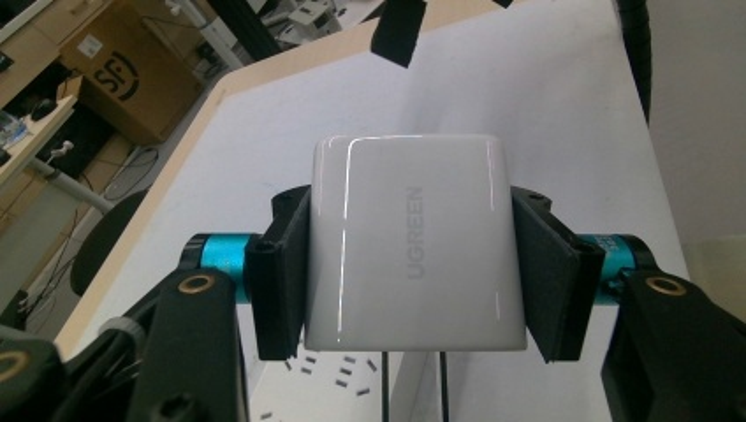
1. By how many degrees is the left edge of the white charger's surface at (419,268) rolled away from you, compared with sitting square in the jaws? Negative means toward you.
2
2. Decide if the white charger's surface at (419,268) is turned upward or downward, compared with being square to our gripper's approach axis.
upward
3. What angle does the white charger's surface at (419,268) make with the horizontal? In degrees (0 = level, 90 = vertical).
36 degrees
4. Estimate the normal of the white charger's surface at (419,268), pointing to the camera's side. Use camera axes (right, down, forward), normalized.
x=-0.03, y=-0.19, z=-0.98
